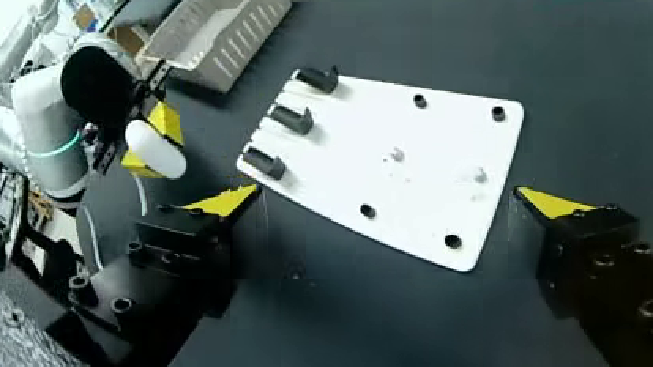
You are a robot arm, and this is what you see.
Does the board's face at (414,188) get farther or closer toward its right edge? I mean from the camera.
Closer.
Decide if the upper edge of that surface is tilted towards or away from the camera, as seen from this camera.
Away from the camera.
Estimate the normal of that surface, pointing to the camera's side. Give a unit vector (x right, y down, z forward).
(-0.50, -0.38, -0.78)
